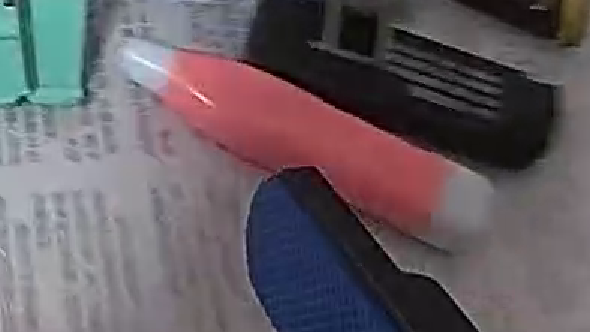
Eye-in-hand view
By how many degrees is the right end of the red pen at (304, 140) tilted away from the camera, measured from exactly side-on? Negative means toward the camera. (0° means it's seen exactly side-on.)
7

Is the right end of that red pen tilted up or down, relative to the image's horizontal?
down

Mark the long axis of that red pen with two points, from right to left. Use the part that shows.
(486, 227) and (120, 51)

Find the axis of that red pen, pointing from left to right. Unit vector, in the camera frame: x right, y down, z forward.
x=0.89, y=0.44, z=0.11

